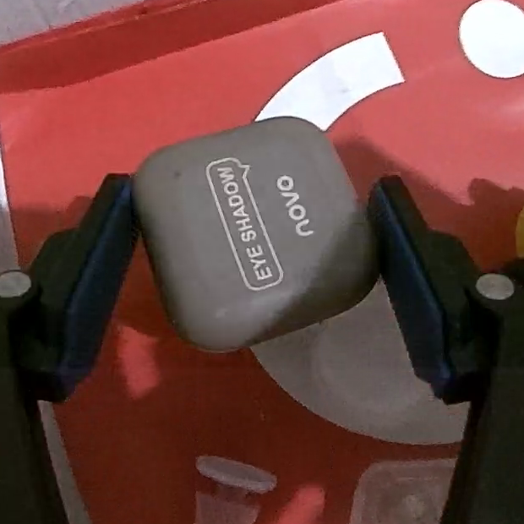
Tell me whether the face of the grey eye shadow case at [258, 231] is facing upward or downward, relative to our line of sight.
Up.
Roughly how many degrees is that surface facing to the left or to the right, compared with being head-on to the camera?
7 deg right.
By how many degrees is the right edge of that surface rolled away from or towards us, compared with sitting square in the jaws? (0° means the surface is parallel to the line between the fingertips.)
5 deg away.
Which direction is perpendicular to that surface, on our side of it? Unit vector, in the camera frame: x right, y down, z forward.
x=0.12, y=-0.26, z=-0.96
